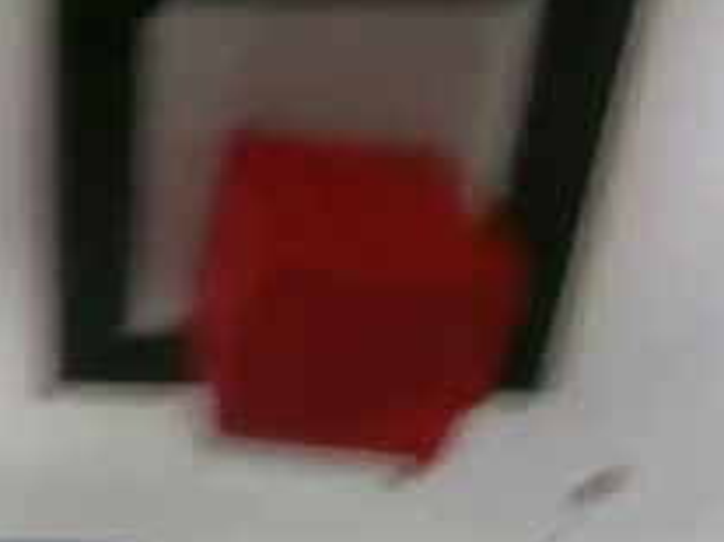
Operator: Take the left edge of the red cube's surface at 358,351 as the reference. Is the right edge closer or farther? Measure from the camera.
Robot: Farther
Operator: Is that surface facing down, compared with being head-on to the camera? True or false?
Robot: True
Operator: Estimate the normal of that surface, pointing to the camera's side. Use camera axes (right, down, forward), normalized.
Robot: (0.16, 0.60, -0.79)
